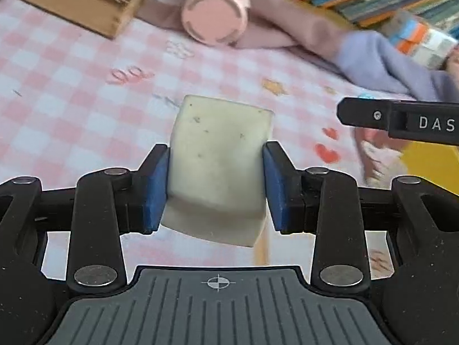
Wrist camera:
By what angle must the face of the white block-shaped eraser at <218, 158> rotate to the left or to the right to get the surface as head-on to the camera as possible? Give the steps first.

Normal (right, down, forward): [-0.01, -0.36, -0.93]
Result: Turn it to the right by 2°

